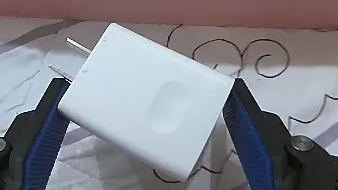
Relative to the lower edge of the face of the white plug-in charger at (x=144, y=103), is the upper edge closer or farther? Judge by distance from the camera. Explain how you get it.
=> Normal (right, down, forward): x=0.03, y=-0.20, z=-0.98
Result: farther
